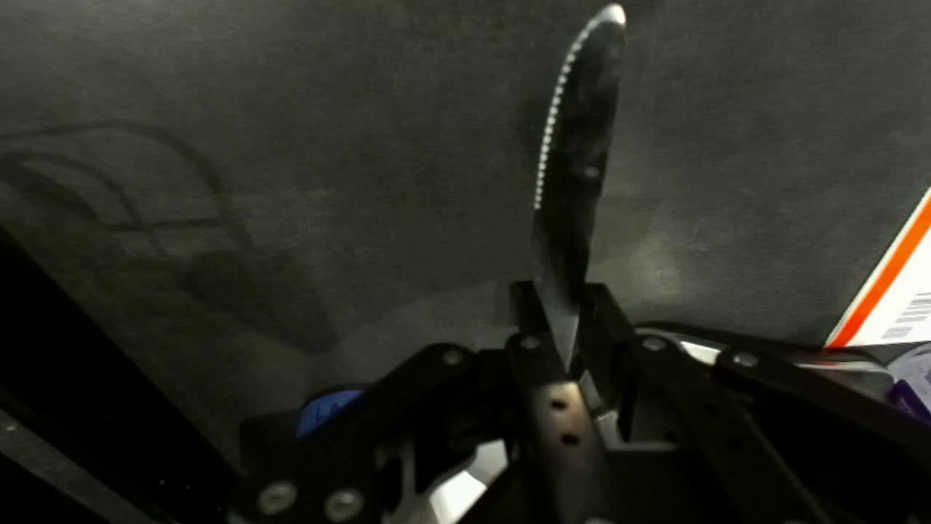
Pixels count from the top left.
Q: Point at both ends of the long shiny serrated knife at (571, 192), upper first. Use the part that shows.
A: (598, 3) and (547, 362)
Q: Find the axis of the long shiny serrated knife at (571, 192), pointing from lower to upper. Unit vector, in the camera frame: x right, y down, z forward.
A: x=-0.01, y=-0.76, z=-0.65
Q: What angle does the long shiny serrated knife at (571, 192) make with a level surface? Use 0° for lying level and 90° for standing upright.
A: 4 degrees.
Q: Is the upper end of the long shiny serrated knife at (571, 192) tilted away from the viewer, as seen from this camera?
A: No.
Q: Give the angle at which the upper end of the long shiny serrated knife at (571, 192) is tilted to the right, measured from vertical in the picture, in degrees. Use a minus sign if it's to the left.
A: 8
